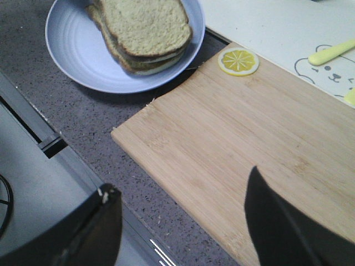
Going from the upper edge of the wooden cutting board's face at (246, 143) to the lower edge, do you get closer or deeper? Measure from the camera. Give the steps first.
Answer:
Normal (right, down, forward): x=-0.01, y=-0.56, z=-0.83
Result: closer
